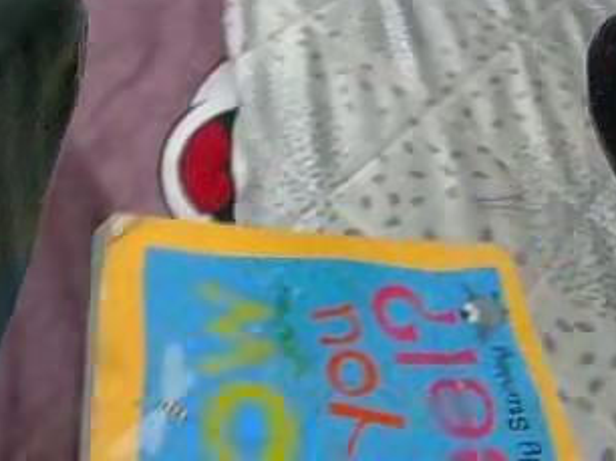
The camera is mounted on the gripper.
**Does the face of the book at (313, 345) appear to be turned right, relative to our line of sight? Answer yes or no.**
yes

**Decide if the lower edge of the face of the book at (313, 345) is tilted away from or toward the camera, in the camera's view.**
toward

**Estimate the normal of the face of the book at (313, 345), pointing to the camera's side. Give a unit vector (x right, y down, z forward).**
x=0.34, y=-0.52, z=-0.78

